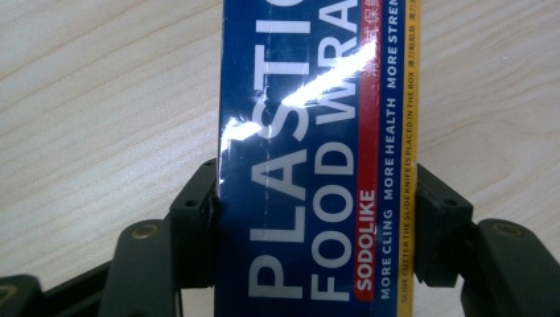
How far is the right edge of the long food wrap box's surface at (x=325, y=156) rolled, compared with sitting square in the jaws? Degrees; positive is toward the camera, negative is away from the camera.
0
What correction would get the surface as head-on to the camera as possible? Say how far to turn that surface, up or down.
Turn it 1 deg down
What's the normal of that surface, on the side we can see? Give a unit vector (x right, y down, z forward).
[0.00, -0.01, -1.00]
